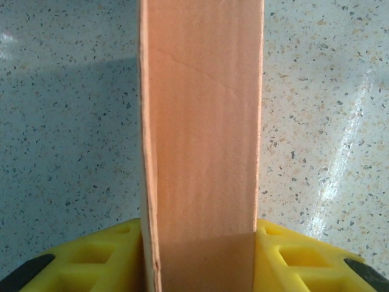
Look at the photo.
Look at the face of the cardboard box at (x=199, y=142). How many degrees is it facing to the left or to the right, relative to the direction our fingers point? to the right by 8 degrees
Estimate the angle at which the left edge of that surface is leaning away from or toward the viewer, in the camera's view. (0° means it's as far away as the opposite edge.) toward the viewer by 8 degrees
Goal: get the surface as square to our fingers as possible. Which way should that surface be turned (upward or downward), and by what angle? turn it downward by 23 degrees
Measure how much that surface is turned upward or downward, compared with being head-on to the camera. downward by 3 degrees
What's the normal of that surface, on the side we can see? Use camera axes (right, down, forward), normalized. [0.12, 0.07, -0.99]
